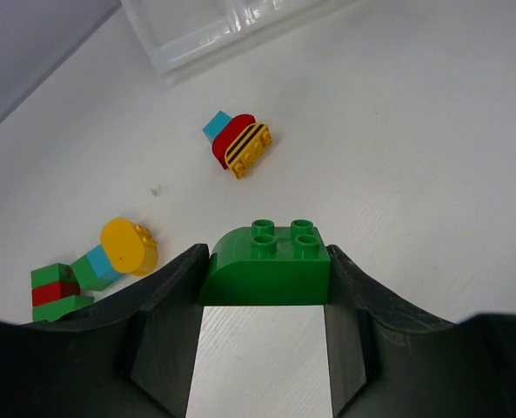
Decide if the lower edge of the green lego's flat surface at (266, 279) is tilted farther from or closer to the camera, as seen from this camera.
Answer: Farther from the camera.
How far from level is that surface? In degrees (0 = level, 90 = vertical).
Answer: 41°.
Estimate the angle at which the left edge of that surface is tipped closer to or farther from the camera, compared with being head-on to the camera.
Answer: Closer to the camera by 2°.
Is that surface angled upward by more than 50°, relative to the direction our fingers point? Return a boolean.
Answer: False
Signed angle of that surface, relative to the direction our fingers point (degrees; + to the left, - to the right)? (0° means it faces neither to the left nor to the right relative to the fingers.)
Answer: -4
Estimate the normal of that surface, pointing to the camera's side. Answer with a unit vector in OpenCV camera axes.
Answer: (0.00, 0.37, -0.93)
